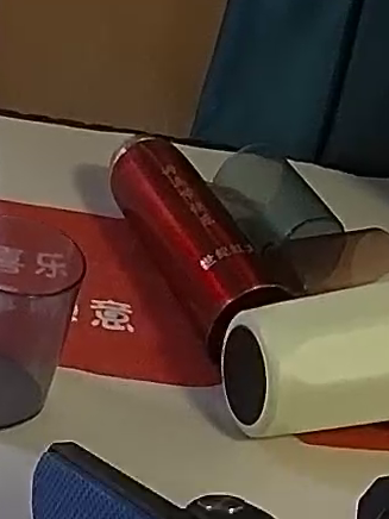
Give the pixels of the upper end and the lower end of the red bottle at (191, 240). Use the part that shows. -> (127, 143) and (252, 338)
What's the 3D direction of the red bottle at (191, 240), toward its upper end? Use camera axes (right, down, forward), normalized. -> x=-0.38, y=-0.59, z=0.72
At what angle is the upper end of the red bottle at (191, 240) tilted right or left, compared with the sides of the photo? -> 33 degrees left.
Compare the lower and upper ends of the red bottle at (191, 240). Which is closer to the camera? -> Lower.
